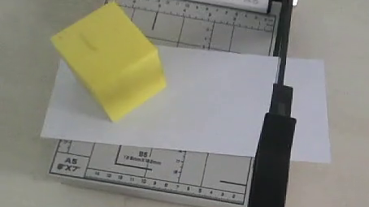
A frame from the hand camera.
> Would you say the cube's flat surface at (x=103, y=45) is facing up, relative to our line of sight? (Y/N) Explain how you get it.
Normal (right, down, forward): (-0.09, -0.47, -0.88)
Result: Y
